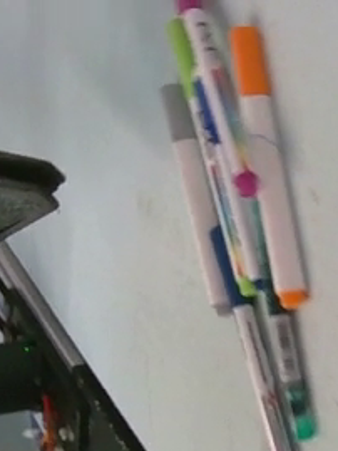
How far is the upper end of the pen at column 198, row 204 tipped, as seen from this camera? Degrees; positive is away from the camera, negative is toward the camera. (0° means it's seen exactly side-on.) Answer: 20
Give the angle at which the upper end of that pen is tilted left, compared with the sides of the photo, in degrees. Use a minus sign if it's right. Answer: 12
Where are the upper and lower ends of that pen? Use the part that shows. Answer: column 174, row 83 and column 221, row 315
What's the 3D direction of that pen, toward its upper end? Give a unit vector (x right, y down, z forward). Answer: [-0.16, -0.93, 0.32]
